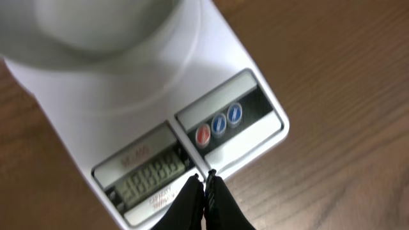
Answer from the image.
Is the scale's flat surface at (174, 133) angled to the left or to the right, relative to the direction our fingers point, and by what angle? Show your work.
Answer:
Normal (right, down, forward): (0.07, 0.02, -1.00)
Fingers: (0.01, -0.44, 0.90)
Result: 5 deg right
